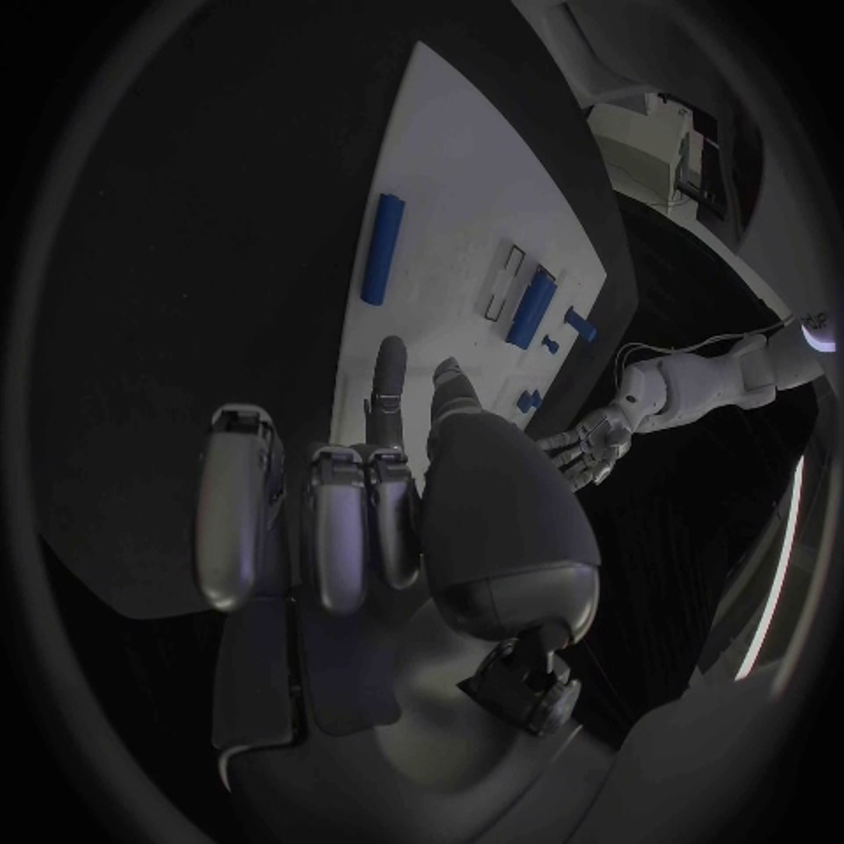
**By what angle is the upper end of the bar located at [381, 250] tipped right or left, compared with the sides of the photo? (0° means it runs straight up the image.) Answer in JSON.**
{"direction": "right", "degrees": 12}

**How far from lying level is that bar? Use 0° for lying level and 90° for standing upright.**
1 deg

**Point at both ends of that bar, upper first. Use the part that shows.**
[393, 195] and [370, 304]

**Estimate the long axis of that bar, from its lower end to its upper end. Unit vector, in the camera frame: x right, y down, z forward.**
[0.31, -0.75, -0.58]

